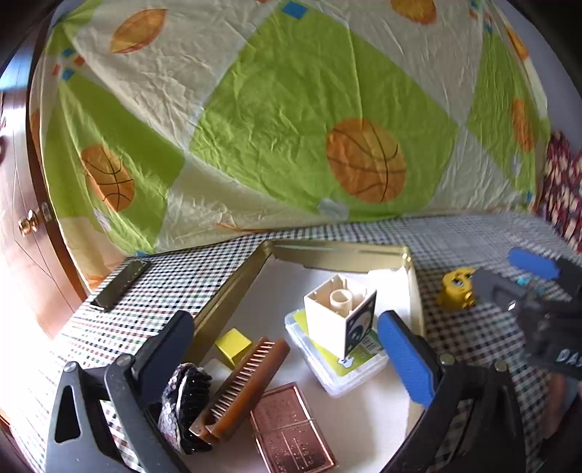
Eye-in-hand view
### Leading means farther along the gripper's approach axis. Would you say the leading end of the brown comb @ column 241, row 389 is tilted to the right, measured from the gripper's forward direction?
Yep

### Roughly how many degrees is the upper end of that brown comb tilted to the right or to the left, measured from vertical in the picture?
35 degrees to the right

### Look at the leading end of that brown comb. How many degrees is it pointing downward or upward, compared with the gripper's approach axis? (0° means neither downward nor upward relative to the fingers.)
14 degrees upward

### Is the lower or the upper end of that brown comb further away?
The upper end

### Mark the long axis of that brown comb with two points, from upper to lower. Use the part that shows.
column 277, row 335 and column 203, row 440

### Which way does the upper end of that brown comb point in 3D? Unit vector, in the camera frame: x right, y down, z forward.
(0.40, -0.39, 0.83)

